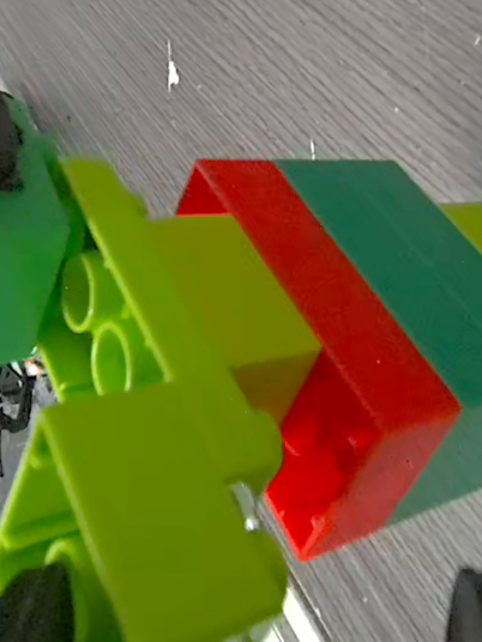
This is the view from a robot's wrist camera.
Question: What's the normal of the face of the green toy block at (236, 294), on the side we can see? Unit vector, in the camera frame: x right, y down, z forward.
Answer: x=0.36, y=-0.64, z=-0.67

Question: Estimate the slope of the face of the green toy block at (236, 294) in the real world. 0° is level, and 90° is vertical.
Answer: 88°

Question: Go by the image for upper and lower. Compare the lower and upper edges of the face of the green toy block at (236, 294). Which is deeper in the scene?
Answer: The upper edge

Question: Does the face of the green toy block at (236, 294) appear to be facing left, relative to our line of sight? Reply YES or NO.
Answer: NO

